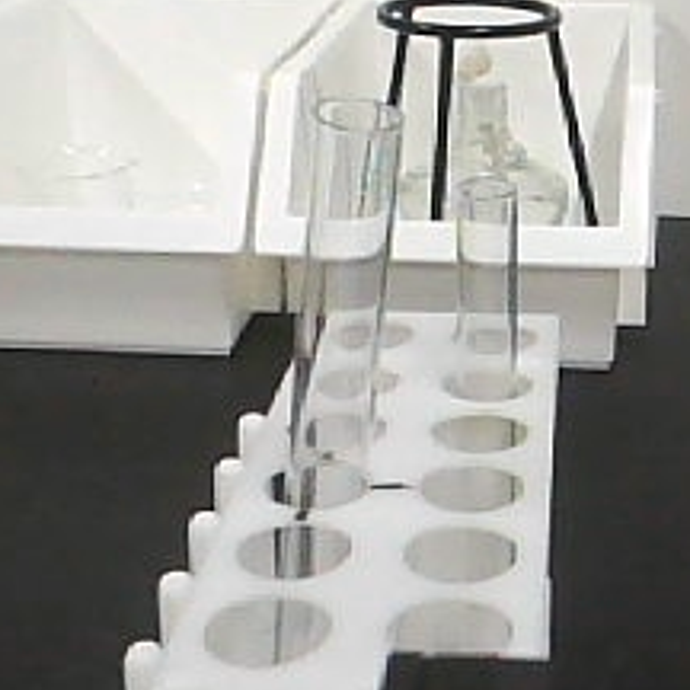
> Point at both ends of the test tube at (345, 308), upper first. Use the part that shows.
(370, 100) and (320, 514)
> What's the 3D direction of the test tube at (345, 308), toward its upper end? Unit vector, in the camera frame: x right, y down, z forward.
(0.11, -0.87, -0.47)
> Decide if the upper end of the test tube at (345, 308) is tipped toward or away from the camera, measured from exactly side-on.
toward the camera
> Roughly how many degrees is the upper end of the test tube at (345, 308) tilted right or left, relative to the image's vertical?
right by 7°
